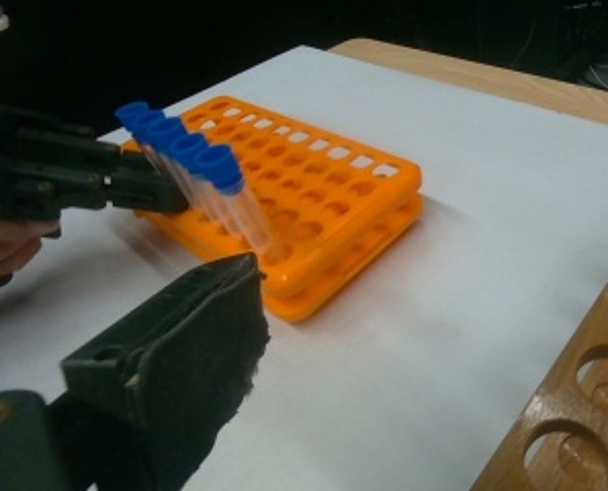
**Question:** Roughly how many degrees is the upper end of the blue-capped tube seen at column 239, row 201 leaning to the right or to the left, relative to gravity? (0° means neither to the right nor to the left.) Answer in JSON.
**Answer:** {"direction": "left", "degrees": 1}

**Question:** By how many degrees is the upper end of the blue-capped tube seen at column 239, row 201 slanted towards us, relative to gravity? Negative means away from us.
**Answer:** 7

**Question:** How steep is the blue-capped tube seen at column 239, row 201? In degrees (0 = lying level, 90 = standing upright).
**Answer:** 83 degrees.

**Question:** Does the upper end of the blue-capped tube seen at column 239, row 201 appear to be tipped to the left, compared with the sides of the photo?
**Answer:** Yes.

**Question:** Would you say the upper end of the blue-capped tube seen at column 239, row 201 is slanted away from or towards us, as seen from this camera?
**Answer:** Towards.

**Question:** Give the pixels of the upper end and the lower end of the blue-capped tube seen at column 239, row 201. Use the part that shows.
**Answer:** column 209, row 147 and column 267, row 251

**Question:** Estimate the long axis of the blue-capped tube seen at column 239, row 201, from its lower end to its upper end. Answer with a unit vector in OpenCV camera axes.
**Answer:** x=-0.27, y=-0.63, z=-0.73

